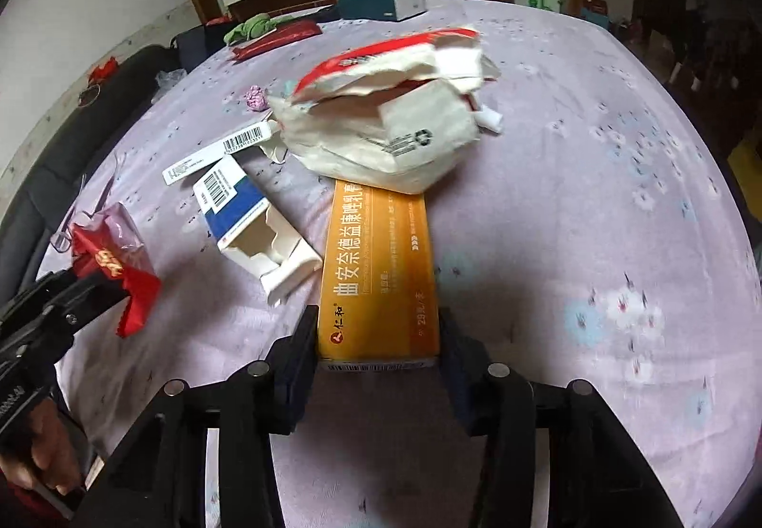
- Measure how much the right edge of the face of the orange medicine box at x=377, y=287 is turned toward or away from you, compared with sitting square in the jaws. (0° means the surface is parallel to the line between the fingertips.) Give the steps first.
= Normal (right, down, forward): [-0.04, -0.55, -0.84]
Line between the fingertips: [1.00, 0.00, 0.02]
Result: Toward by 4°.
